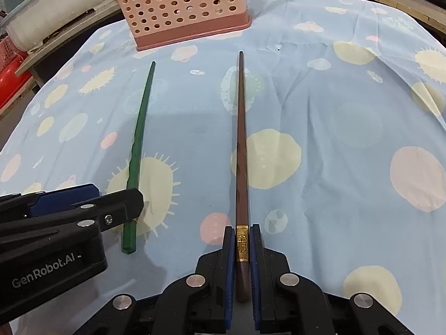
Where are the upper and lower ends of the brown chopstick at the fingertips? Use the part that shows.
(240, 51) and (243, 302)
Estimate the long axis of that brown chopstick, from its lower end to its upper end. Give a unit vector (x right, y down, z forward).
(0.04, -0.78, 0.62)
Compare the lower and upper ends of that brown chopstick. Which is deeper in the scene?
The upper end
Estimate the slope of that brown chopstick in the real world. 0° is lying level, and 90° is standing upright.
3 deg
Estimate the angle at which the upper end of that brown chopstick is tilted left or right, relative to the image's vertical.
Left by 1 deg
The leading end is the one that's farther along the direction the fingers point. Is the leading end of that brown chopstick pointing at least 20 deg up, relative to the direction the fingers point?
Yes
